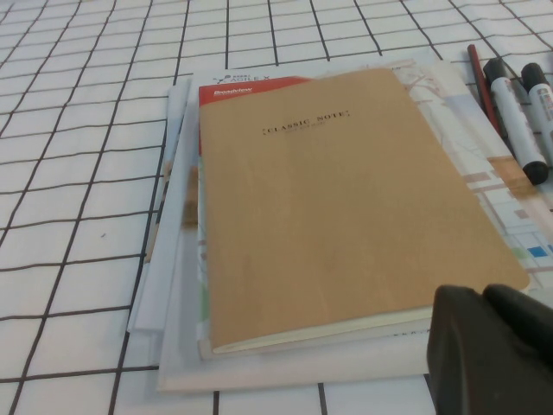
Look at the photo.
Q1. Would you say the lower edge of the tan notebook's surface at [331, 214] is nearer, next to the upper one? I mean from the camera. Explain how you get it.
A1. Normal (right, down, forward): (-0.13, -0.73, -0.67)
Result: Yes

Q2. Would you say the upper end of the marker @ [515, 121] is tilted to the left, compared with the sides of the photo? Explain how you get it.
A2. Ends: upper [489, 60]; lower [540, 183]
Result: Yes

